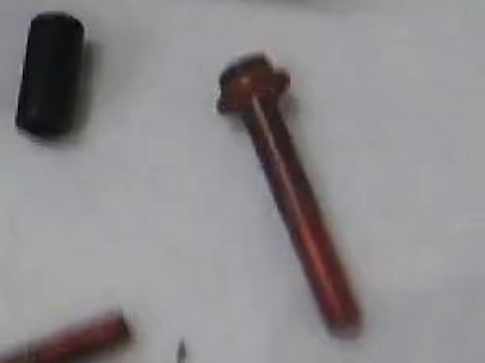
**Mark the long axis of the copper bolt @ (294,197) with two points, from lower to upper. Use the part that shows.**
(350,335) and (239,60)

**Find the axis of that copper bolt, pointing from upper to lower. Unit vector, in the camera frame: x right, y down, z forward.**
(0.34, 0.88, -0.32)

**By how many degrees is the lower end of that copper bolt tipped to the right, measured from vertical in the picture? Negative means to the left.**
22

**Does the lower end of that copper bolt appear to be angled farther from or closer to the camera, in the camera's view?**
Closer.

